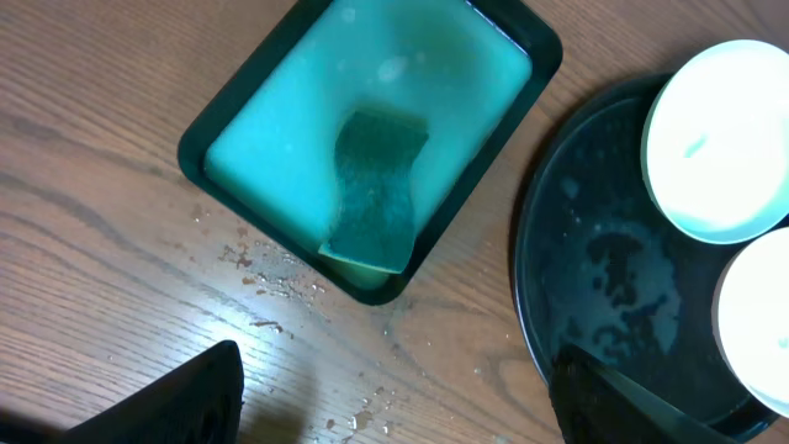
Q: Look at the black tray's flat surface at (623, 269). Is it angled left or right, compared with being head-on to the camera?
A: right
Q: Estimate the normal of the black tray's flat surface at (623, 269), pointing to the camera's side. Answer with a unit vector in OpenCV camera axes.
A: (0.19, -0.01, -0.98)
